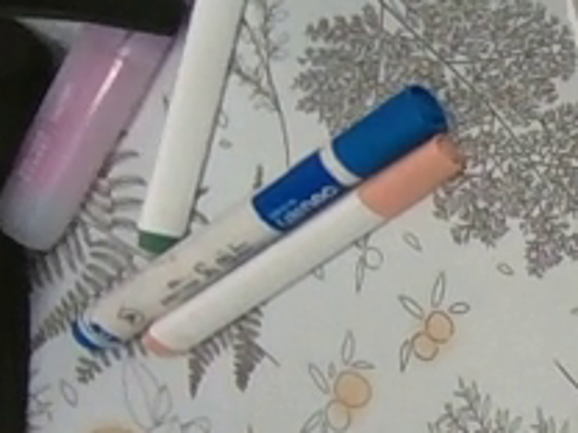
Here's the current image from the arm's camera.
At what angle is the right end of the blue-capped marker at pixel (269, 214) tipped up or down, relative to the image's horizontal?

34 degrees up

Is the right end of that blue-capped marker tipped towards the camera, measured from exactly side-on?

yes

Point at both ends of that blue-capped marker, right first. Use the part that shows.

(437, 101) and (80, 341)

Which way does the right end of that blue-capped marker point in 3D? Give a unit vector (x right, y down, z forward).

x=0.66, y=-0.51, z=-0.55

